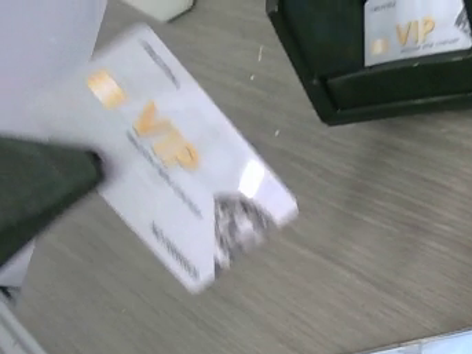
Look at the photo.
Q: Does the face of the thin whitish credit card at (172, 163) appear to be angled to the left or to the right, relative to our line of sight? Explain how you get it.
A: Normal (right, down, forward): x=-0.29, y=-0.12, z=-0.95
Result: to the left
